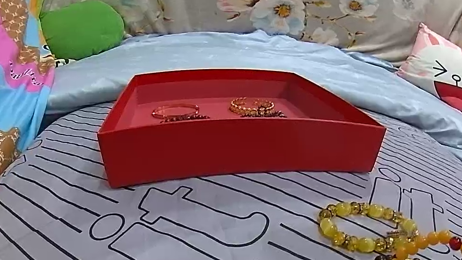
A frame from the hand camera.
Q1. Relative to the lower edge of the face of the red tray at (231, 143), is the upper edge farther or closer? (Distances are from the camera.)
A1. Closer.

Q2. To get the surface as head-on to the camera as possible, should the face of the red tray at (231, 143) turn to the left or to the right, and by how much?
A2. Turn it 12° to the left.

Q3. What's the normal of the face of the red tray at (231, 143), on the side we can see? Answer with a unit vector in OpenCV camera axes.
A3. (0.19, 0.40, -0.90)

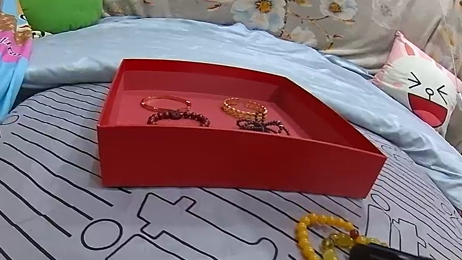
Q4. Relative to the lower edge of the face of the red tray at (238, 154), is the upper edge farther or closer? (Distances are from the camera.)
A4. Closer.

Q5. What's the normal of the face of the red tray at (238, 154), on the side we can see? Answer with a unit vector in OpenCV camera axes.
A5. (0.24, 0.45, -0.86)

